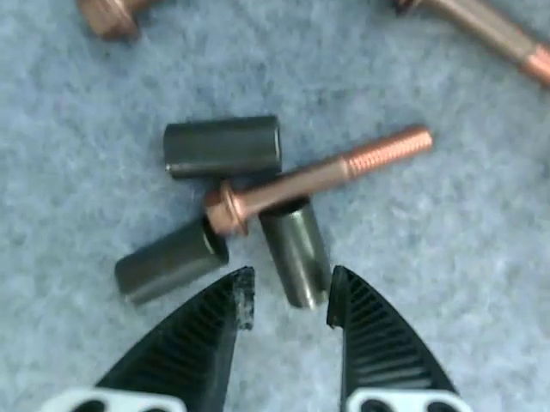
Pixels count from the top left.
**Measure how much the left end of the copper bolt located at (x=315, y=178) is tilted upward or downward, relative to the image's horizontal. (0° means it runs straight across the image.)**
Downward by 20 degrees

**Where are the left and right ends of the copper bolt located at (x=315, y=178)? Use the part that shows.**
(x=207, y=218) and (x=430, y=134)

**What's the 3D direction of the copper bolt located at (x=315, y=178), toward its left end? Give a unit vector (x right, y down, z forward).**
[-0.94, 0.35, 0.02]

